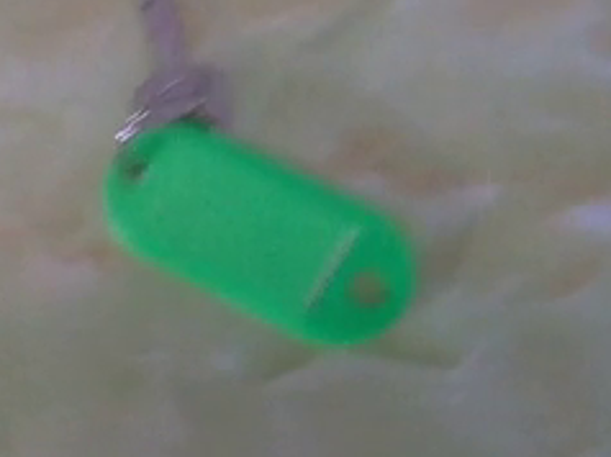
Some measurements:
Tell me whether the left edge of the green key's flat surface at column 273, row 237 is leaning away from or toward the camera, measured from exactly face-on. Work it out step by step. Normal (right, down, forward): (0.23, -0.14, -0.96)
Result: Toward the camera
